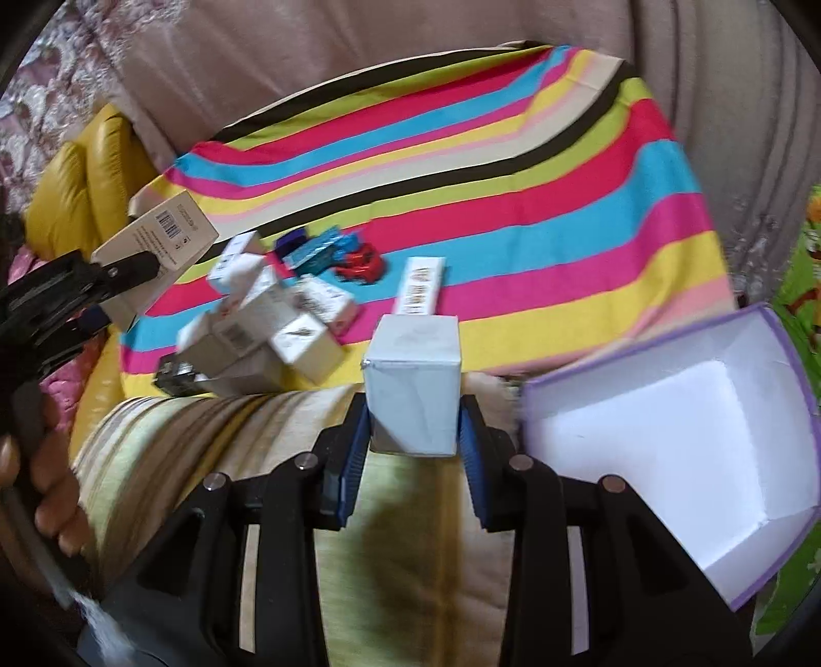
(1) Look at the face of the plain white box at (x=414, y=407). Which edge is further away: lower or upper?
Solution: lower
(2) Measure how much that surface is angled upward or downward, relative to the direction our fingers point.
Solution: 4° down
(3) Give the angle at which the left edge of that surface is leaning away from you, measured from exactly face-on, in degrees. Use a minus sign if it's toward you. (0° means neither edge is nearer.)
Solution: 3
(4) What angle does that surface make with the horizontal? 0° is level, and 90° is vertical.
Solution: 55°
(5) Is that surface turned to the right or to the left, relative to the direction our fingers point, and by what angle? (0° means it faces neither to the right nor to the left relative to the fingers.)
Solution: 3° left
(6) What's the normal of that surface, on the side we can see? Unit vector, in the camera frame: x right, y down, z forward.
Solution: (-0.06, 0.36, -0.93)
